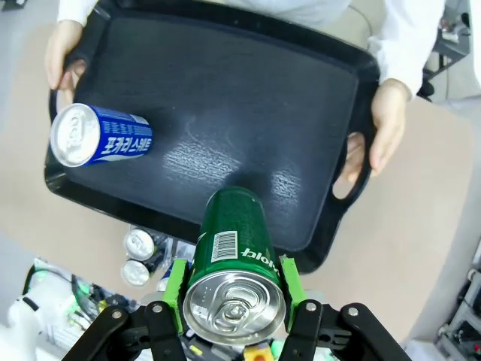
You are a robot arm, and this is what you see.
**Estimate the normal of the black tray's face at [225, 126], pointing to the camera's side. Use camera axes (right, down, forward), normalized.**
x=-0.02, y=0.11, z=-0.99

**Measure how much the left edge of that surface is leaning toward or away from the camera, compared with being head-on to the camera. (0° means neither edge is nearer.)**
Away by 5°.

